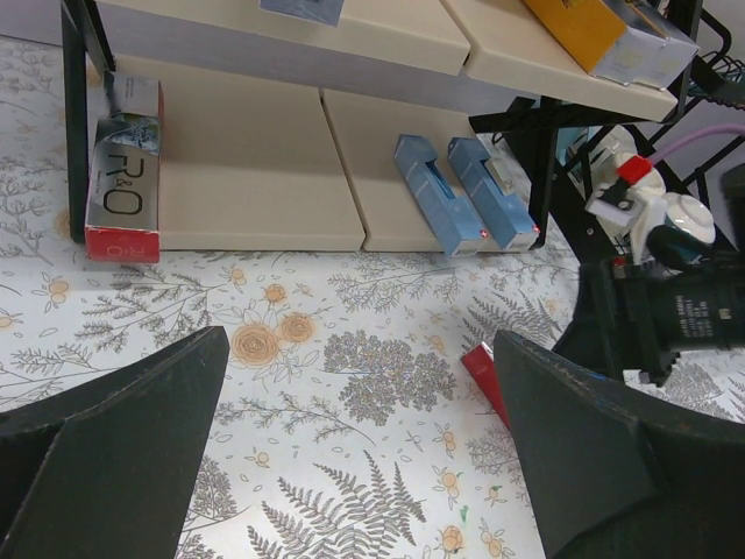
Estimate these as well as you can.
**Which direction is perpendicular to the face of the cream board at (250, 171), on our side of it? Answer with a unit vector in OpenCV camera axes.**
x=0.37, y=-0.55, z=-0.75

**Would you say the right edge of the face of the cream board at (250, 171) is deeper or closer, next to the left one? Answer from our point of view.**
deeper

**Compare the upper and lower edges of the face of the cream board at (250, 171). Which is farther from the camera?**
upper

